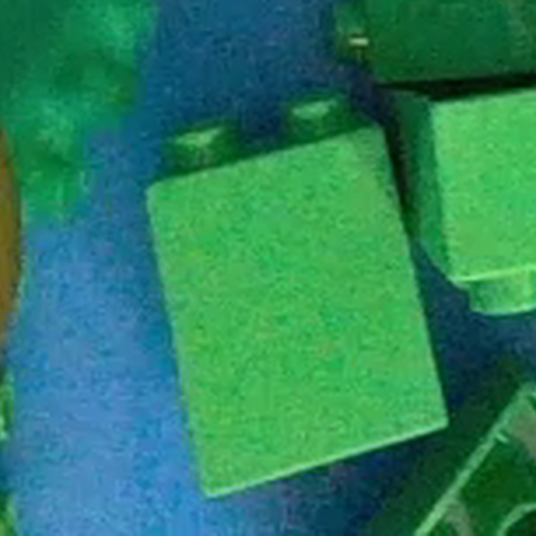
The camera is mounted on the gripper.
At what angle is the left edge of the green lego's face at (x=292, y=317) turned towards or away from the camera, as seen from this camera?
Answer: 3 degrees towards.
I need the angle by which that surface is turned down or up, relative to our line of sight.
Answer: 11 degrees down.
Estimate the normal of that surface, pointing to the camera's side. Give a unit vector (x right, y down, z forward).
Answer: x=0.03, y=0.17, z=-0.99
